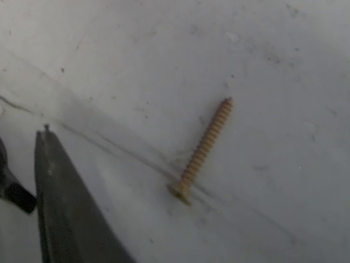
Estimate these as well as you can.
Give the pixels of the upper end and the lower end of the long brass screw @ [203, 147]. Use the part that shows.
[230, 97] and [176, 198]
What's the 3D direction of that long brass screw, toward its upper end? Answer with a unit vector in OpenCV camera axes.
x=0.51, y=-0.78, z=0.36
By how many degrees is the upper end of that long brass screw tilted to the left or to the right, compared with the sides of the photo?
28° right
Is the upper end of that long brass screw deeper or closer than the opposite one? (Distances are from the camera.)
Deeper
